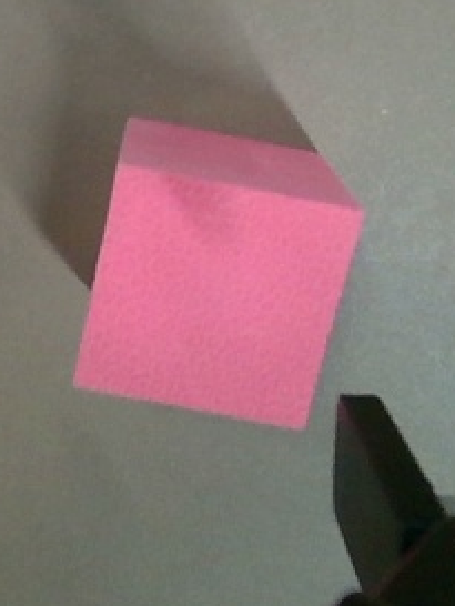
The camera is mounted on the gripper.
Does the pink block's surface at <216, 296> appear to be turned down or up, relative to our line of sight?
Down
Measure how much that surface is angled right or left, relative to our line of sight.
4° right
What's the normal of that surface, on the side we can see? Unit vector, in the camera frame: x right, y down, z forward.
(0.08, 0.41, -0.91)
